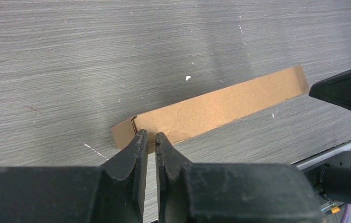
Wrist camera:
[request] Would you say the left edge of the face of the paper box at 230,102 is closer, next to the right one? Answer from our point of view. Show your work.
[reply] Normal (right, down, forward): x=0.37, y=-0.24, z=-0.90
Result: Yes
